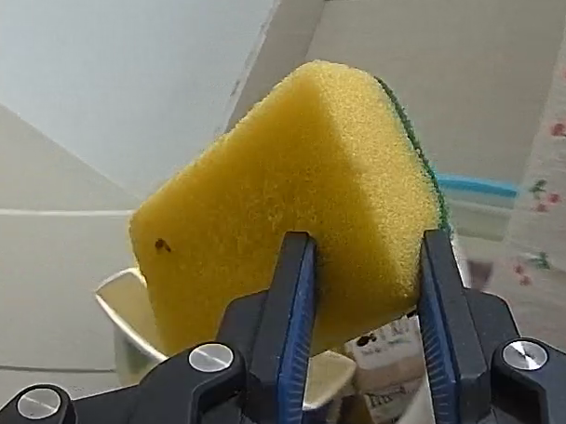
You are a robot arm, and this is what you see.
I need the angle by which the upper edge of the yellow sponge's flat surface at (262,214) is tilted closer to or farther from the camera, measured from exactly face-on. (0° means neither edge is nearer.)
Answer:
2° closer to the camera
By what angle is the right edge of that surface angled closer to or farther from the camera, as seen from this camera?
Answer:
42° closer to the camera
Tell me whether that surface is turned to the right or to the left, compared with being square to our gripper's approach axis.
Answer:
to the left
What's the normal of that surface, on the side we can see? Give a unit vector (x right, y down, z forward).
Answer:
(-0.65, 0.03, -0.76)
